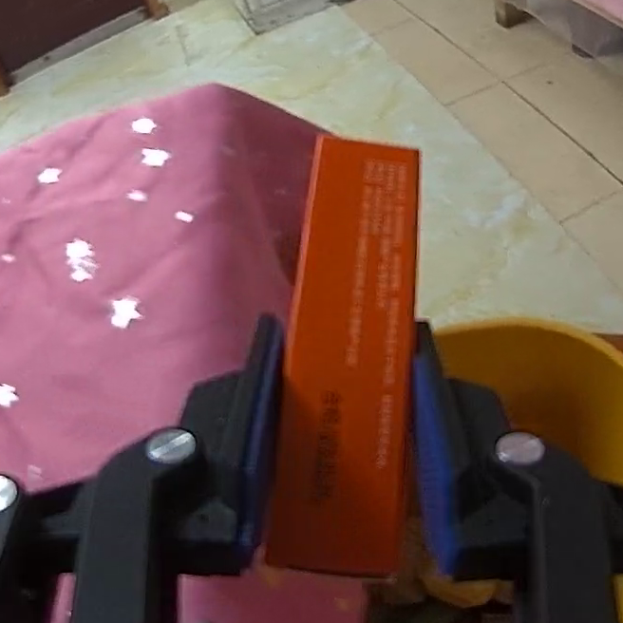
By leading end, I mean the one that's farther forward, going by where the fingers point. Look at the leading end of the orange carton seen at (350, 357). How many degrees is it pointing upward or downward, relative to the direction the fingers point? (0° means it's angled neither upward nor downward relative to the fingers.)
Up by 43°
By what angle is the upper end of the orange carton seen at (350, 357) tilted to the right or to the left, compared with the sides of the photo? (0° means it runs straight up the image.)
Right by 4°
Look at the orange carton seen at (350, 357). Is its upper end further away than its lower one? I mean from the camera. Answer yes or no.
Yes
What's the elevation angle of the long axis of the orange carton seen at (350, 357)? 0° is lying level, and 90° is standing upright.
12°
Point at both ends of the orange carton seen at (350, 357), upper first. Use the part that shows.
(363, 138) and (334, 574)
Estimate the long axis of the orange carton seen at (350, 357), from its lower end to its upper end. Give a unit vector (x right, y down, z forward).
[0.09, -0.93, 0.36]
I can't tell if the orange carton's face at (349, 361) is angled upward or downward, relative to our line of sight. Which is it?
Up
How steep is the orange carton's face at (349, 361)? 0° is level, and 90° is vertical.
25°
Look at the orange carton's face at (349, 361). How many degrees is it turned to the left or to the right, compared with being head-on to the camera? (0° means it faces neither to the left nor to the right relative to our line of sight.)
Right by 8°
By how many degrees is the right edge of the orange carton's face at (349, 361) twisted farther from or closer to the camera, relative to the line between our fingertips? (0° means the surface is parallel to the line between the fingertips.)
Farther by 7°
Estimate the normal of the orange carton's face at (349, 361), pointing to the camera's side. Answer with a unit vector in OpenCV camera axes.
[0.07, -0.35, -0.94]
